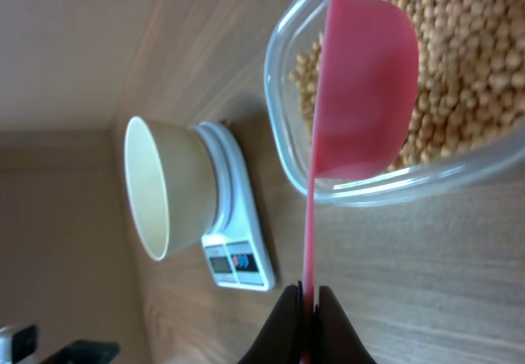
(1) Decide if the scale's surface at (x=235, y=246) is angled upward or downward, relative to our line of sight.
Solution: Down
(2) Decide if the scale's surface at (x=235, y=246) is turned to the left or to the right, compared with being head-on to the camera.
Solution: Left
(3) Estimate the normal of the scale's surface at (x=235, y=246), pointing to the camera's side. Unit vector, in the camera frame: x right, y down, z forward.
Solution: (-0.81, 0.23, -0.54)
